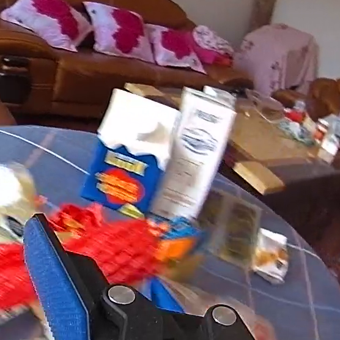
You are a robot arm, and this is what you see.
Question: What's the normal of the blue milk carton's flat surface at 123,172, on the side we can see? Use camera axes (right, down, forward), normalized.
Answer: (0.01, 0.38, -0.93)

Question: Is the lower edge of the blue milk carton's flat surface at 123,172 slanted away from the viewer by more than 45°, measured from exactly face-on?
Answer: No.

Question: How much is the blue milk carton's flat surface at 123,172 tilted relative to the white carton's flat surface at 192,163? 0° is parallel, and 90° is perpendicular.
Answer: 5°.

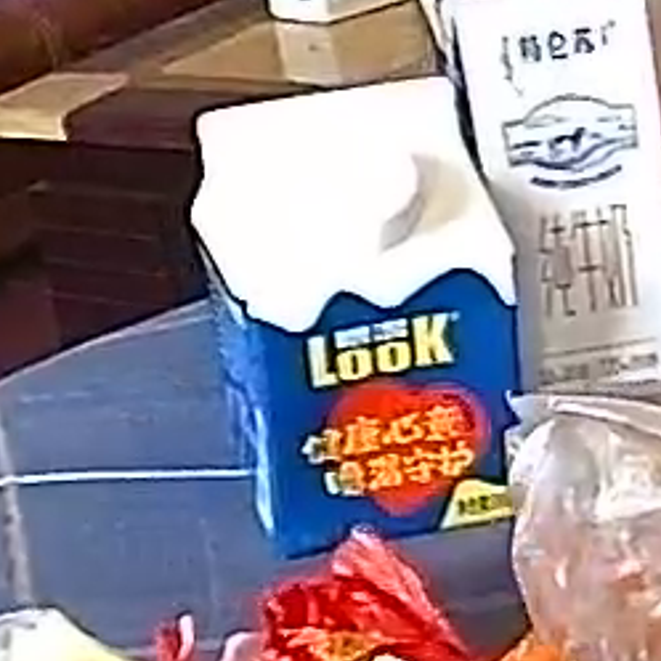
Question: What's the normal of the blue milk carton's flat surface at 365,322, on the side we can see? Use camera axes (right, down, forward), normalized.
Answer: (0.25, 0.34, -0.91)

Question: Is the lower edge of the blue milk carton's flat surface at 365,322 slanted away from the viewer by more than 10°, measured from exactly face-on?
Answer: Yes.

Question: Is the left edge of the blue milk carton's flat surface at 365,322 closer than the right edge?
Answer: Yes.

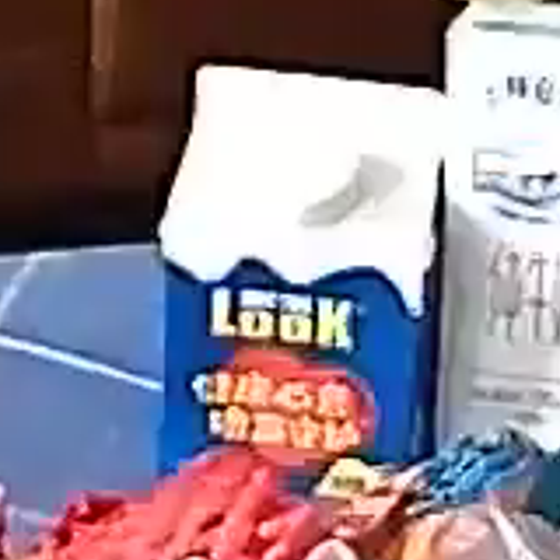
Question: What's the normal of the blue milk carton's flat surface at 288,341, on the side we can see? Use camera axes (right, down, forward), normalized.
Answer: (-0.17, 0.35, -0.92)

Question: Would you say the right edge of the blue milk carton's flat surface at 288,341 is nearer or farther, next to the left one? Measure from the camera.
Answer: Nearer.

